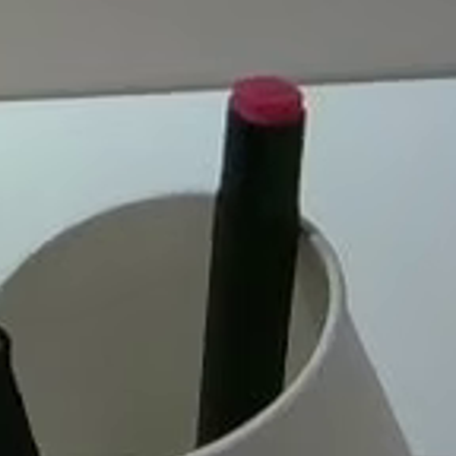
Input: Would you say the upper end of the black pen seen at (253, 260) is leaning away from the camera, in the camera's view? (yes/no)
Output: No
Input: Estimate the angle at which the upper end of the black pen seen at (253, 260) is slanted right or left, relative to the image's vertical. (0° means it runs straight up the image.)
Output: 5 degrees right
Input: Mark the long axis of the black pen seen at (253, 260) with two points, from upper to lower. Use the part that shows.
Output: (269, 76) and (235, 454)
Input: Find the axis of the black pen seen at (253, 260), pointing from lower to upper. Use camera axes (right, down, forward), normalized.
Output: [0.12, -0.88, -0.45]
